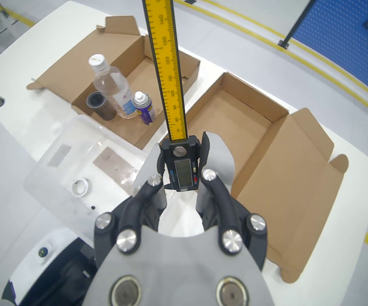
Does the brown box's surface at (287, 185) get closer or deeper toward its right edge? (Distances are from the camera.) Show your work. Normal (right, down, forward): (0.27, -0.06, -0.96)
Result: deeper
